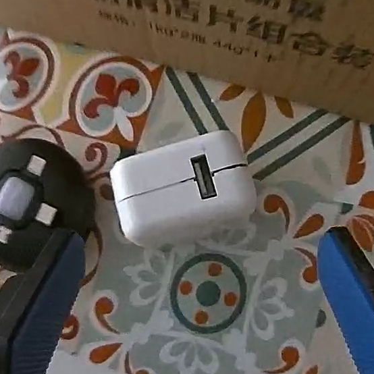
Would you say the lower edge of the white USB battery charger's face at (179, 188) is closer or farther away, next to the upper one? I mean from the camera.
Closer.
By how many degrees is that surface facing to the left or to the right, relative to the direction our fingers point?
0 degrees.
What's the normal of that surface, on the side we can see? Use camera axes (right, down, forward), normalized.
x=-0.03, y=-0.19, z=-0.98
